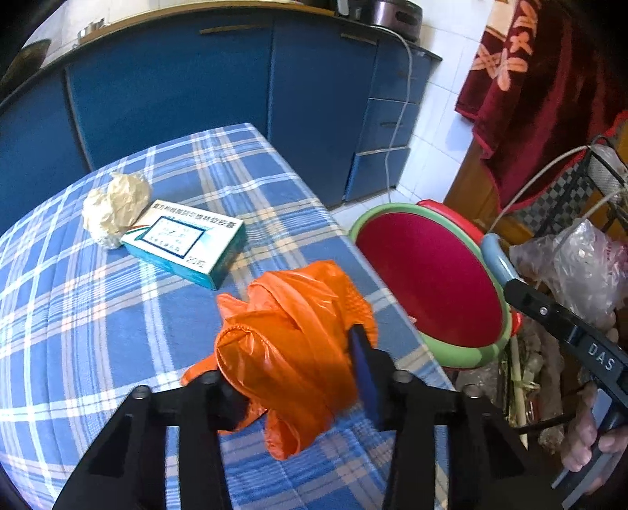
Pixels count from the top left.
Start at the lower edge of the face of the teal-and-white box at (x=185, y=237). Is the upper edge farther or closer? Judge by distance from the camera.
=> farther
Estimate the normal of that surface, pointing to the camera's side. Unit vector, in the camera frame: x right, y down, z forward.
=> (0.11, -0.63, -0.77)
